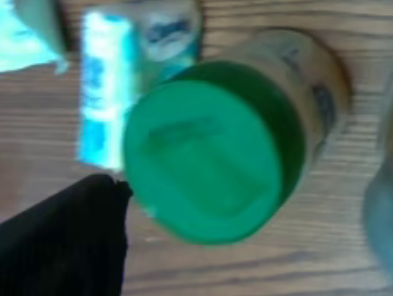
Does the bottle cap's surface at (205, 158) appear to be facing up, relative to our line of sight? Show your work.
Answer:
Normal (right, down, forward): [-0.51, 0.39, -0.77]
Result: nope
